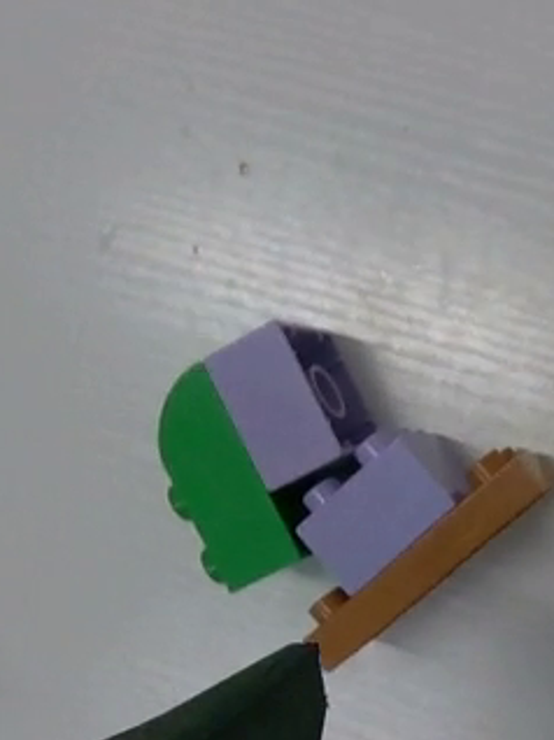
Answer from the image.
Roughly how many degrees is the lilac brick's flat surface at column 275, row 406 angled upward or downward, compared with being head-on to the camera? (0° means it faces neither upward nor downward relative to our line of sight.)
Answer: up by 1°
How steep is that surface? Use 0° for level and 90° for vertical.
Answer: 3°
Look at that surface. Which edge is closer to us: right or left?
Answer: right
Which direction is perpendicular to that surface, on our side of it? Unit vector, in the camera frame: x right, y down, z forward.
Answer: (-0.37, -0.06, -0.93)
